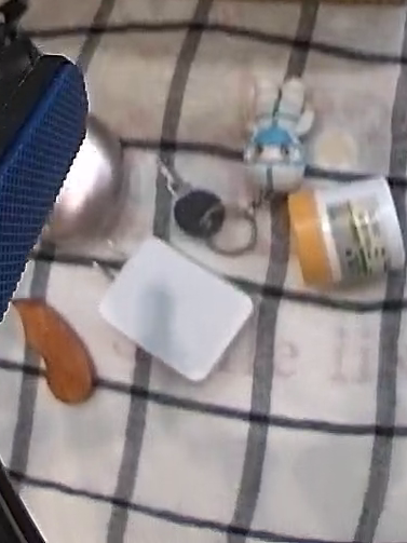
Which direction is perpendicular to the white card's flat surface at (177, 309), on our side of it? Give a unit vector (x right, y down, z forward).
[-0.21, -0.03, -0.98]
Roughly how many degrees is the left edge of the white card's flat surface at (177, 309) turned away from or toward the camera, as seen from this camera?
away from the camera by 14 deg
